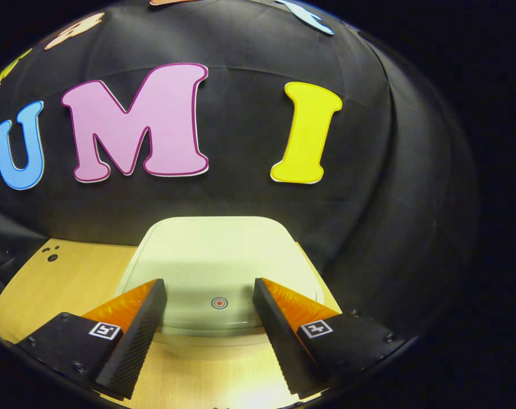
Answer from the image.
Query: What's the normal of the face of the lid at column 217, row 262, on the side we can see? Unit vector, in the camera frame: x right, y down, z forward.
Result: [0.09, -0.91, -0.40]
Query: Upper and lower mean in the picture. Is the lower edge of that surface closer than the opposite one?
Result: Yes
